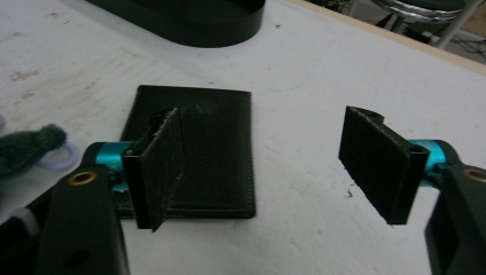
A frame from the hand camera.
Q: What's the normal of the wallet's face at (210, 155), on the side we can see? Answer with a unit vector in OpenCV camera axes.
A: x=0.11, y=-0.61, z=-0.79
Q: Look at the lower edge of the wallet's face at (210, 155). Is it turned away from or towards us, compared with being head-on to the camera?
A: towards
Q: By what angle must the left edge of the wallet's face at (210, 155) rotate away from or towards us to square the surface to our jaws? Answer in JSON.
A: {"turn": "away", "degrees": 6}
